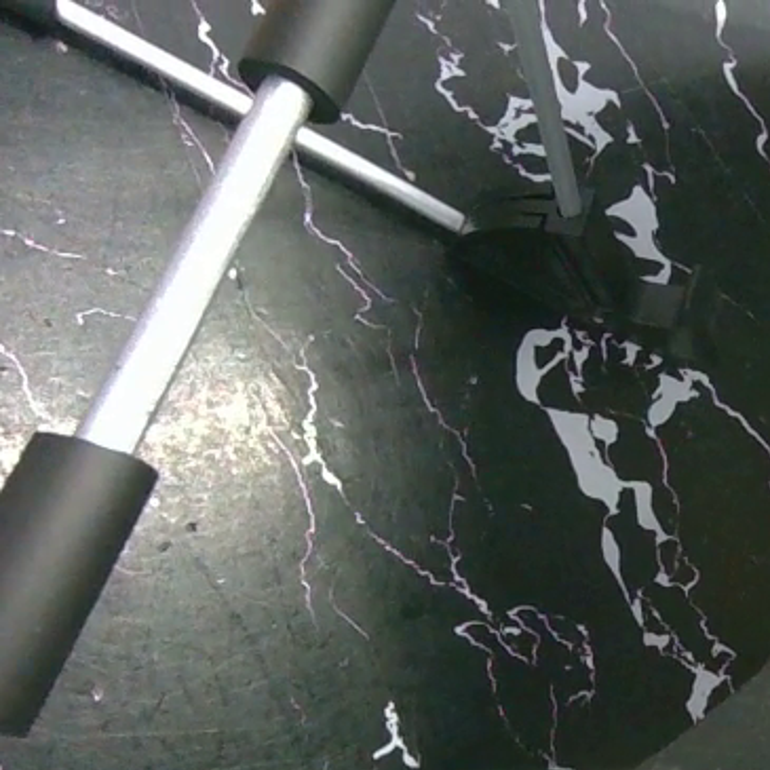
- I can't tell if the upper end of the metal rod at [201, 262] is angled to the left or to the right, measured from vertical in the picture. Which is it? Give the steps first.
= Ends: upper [292, 81]; lower [107, 448]
Result: right
